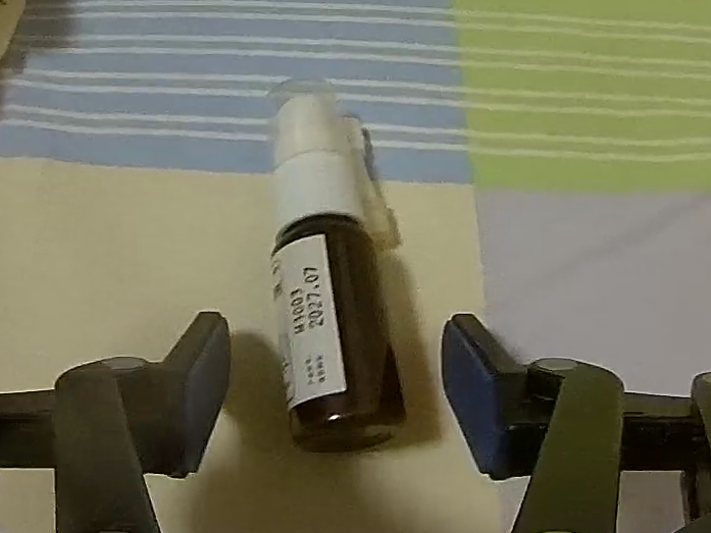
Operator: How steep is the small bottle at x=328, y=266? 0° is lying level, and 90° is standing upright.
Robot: 8 deg
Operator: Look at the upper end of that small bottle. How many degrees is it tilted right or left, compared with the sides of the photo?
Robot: left by 7 deg
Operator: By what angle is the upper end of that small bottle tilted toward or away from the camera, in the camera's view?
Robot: away from the camera by 34 deg
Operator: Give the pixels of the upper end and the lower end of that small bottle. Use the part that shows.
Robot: x=305, y=82 and x=352, y=450
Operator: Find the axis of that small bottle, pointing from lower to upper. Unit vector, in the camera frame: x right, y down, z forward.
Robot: (-0.13, -0.85, 0.52)
